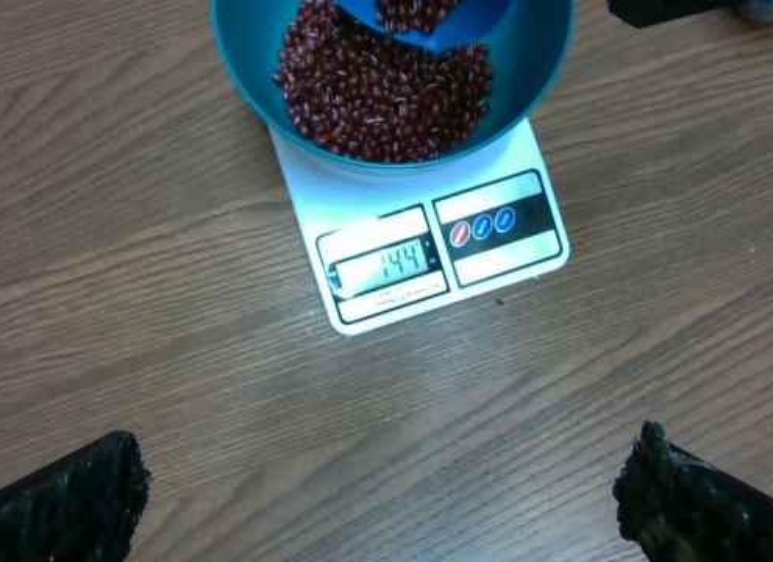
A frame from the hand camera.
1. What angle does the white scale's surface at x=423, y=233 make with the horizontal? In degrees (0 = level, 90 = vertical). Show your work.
Normal (right, down, forward): [0.03, 0.00, -1.00]
Up: [0.00, -0.10, -0.99]
Result: 6°
